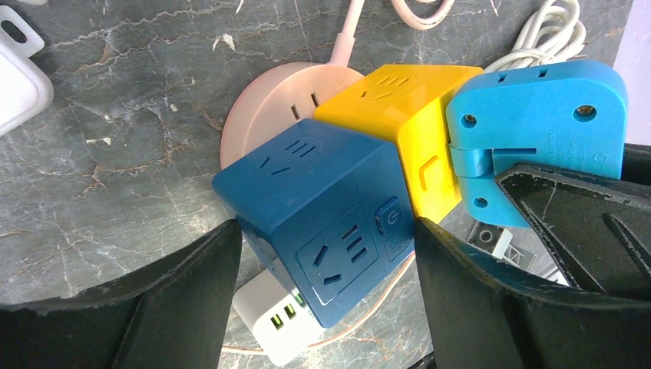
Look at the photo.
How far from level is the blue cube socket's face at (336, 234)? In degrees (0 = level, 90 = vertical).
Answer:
4 deg
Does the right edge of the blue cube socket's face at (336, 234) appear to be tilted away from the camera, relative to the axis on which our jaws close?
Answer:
yes
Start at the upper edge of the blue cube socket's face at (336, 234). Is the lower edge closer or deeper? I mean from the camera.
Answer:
deeper
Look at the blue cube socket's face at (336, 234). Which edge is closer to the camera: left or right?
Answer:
the left edge
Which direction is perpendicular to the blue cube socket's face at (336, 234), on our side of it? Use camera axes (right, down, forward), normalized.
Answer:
x=0.53, y=0.25, z=-0.81
